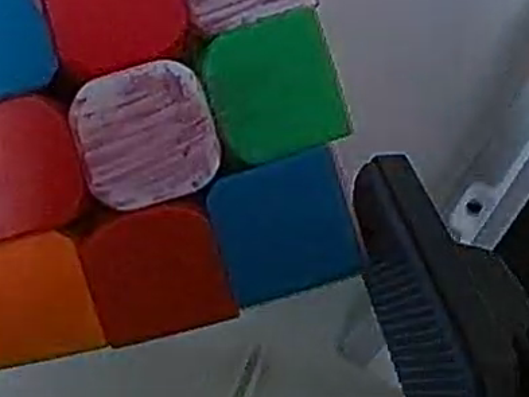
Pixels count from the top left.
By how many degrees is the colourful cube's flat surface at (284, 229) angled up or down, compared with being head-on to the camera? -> 12° down
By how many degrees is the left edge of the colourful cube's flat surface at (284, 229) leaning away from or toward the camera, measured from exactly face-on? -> 10° toward the camera
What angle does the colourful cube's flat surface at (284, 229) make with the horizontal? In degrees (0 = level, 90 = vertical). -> 23°
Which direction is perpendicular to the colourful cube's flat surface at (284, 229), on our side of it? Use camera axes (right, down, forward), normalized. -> (0.15, 0.17, -0.97)
